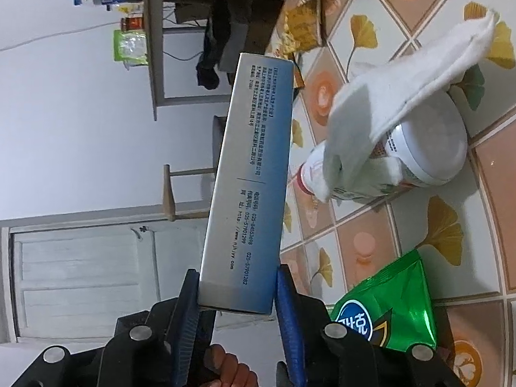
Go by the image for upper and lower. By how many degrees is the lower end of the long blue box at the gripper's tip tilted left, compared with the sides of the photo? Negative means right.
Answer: 8
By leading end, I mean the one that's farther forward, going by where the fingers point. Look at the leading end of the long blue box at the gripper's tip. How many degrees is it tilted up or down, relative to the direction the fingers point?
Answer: 57° up.
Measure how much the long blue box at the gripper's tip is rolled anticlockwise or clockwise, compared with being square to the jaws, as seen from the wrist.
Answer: 10° clockwise.
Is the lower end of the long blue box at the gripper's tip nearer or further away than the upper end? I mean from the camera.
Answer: Nearer.
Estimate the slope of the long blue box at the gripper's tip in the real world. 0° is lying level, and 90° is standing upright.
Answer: 16°.
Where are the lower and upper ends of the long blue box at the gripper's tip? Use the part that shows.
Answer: column 232, row 312 and column 266, row 55
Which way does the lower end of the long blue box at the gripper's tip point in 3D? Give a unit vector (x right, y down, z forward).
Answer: (-0.11, 0.93, -0.35)
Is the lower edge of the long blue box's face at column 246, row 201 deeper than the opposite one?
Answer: No.
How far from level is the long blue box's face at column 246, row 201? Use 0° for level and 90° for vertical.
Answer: 83°.
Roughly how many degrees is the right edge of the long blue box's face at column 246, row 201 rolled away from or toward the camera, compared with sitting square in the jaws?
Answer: 3° away from the camera.
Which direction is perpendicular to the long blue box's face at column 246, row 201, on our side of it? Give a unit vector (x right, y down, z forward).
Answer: (0.13, -0.34, -0.93)
